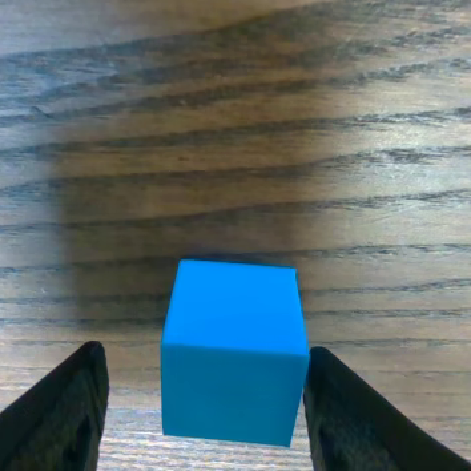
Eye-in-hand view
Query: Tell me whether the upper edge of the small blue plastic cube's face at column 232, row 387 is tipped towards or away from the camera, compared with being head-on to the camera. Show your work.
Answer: Normal (right, down, forward): x=-0.03, y=0.44, z=-0.90
Result: towards
